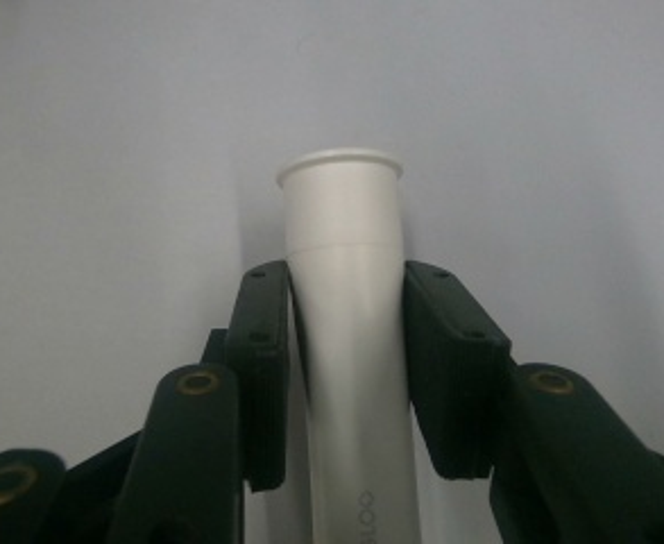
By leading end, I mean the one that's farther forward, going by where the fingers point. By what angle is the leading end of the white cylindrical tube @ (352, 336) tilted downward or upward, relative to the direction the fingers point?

62 degrees up

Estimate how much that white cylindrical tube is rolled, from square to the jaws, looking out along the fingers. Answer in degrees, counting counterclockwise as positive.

4

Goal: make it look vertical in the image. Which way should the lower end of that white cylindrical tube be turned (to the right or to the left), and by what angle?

turn it 5 degrees left

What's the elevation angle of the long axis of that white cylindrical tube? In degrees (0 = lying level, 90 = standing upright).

6 degrees

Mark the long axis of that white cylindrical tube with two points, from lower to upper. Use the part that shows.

(368, 543) and (337, 149)

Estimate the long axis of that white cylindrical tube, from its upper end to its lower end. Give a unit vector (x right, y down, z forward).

[0.07, 0.98, -0.17]

